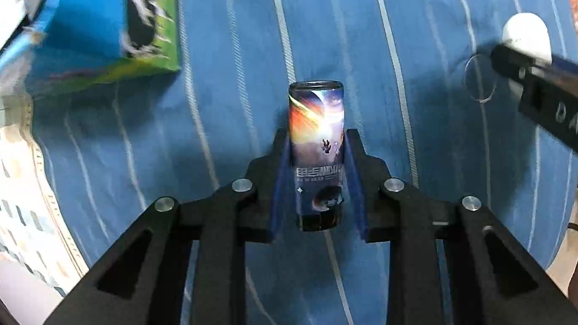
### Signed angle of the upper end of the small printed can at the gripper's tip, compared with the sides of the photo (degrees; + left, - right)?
2

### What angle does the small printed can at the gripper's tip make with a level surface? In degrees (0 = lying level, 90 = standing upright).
4°

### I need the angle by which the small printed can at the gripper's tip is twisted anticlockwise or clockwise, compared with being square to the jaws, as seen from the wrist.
anticlockwise by 3°

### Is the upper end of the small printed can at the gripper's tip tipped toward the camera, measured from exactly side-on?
yes

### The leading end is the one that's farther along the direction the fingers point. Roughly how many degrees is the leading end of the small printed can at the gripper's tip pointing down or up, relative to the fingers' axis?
up by 74°

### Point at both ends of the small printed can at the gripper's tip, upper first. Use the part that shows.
(314, 81) and (320, 231)

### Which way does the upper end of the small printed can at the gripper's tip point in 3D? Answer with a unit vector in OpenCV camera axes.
[-0.06, -0.94, -0.34]

